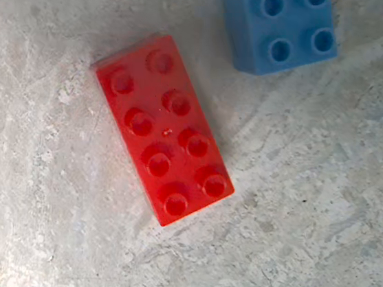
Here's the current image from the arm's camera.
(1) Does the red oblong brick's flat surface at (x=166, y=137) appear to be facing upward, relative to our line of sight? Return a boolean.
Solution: false
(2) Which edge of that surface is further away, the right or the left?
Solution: the right edge
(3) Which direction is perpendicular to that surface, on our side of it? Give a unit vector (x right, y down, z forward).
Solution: x=0.35, y=0.21, z=-0.91
